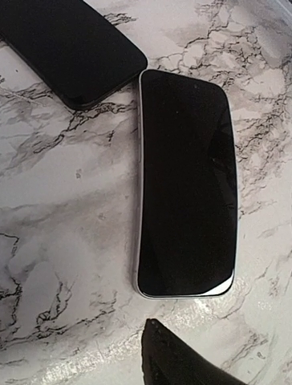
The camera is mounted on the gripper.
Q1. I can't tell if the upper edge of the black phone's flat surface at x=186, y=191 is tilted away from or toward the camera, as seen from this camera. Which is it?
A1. Away from the camera

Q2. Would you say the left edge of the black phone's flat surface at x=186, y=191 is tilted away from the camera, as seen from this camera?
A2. No

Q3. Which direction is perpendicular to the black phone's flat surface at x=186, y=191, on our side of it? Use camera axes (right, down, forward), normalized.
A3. [0.35, -0.17, -0.92]

